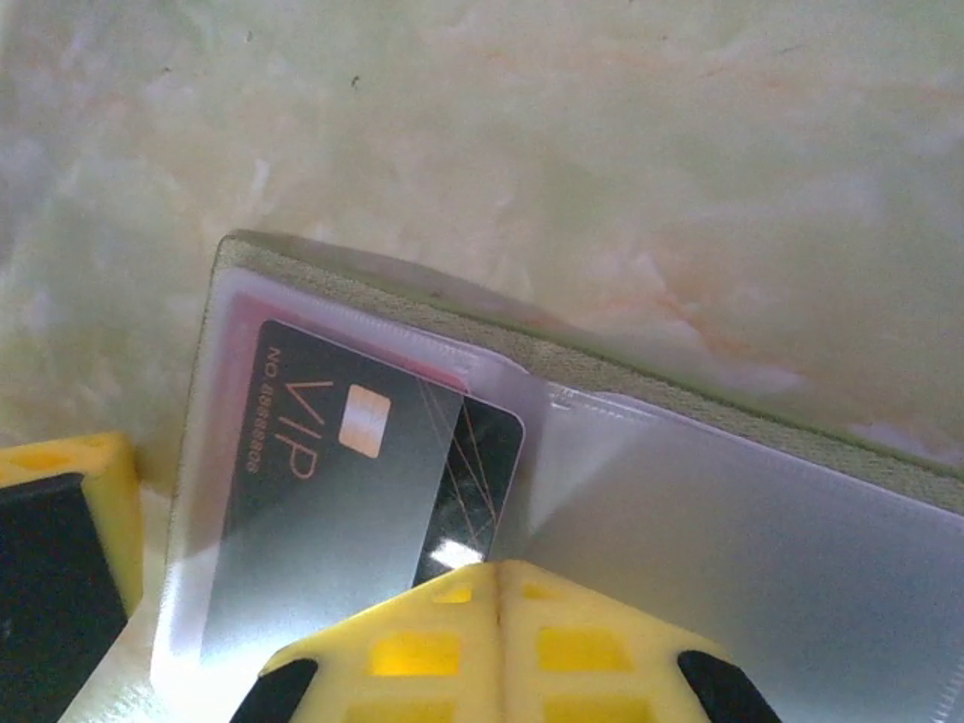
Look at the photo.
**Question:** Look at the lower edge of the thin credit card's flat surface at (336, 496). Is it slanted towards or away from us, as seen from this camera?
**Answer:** away

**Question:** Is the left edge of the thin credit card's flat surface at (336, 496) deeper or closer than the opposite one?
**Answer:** deeper

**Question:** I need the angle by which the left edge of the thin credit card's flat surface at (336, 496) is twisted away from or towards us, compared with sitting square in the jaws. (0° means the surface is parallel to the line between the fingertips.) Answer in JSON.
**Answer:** {"direction": "away", "degrees": 23}

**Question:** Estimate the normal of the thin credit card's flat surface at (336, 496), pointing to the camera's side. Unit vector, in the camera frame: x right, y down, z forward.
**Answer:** (-0.40, 0.09, -0.91)

